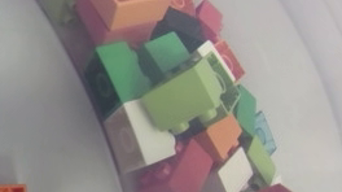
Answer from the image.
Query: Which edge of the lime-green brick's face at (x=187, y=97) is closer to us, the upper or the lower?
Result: The upper edge.
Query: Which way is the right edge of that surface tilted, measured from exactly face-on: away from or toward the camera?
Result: Toward the camera.
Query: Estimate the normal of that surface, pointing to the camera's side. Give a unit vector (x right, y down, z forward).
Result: x=-0.75, y=0.25, z=-0.61
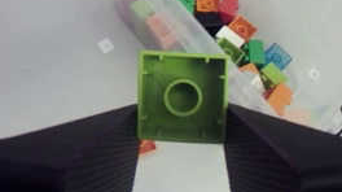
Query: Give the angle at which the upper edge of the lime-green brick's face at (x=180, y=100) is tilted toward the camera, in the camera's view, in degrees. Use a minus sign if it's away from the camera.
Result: 3
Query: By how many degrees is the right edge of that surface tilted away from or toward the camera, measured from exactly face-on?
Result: Away from the camera by 2°.
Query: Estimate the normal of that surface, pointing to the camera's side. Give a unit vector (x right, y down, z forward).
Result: x=-0.01, y=0.04, z=-1.00
